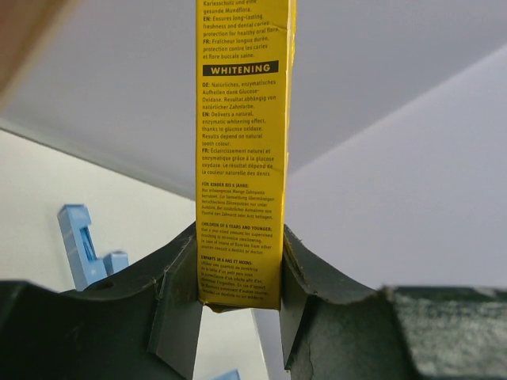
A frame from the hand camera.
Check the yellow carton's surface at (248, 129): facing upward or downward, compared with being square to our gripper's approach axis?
upward

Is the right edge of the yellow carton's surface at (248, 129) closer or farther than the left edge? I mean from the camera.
closer

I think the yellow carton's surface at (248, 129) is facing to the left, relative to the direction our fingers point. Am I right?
yep

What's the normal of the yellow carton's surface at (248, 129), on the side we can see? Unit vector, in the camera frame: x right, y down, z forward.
x=-0.23, y=0.14, z=-0.96

